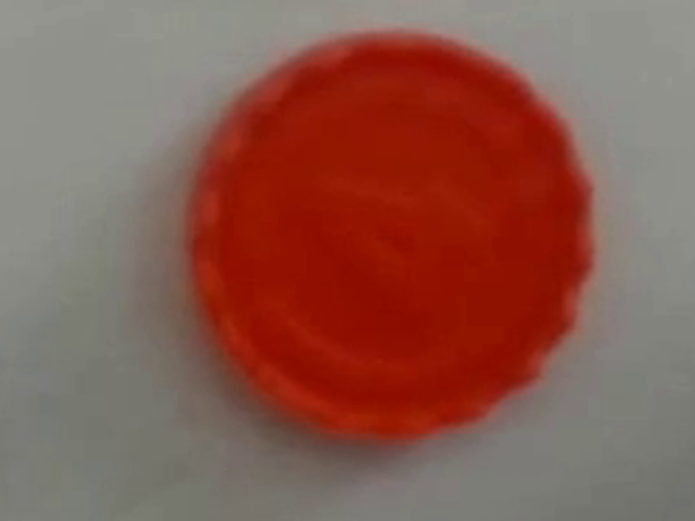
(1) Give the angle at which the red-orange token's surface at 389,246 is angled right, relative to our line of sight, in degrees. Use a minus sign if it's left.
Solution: 14
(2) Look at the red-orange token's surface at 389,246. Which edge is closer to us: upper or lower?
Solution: upper
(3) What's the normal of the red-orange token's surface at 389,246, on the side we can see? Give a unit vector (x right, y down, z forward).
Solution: [0.22, 0.14, -0.96]
